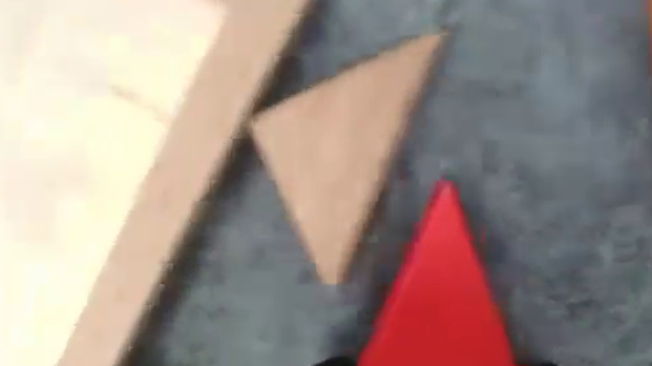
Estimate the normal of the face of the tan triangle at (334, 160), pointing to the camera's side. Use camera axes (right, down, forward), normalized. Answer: [-0.16, 0.21, -0.96]
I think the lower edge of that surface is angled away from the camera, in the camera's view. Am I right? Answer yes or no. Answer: Yes
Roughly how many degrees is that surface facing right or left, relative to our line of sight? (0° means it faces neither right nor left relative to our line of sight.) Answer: Left by 8°
